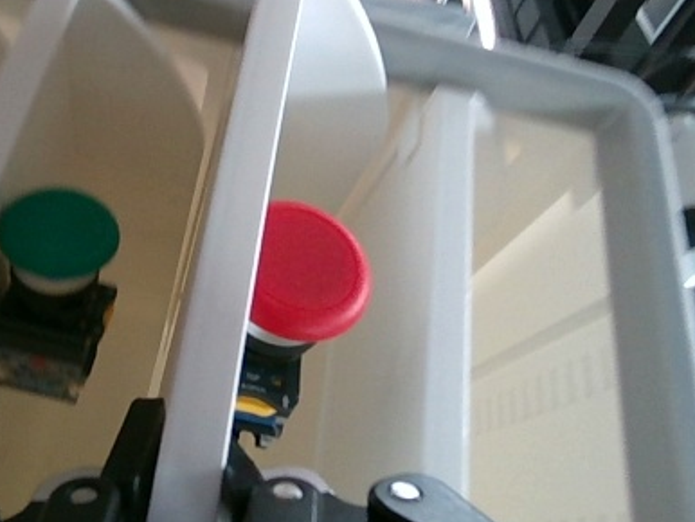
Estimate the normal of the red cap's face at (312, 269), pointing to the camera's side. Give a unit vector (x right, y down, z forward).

(0.29, -0.47, -0.83)

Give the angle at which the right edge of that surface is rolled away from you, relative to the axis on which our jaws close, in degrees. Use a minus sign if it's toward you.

9

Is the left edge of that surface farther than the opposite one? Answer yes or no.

No

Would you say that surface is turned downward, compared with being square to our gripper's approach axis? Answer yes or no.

No

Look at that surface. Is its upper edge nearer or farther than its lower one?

Farther

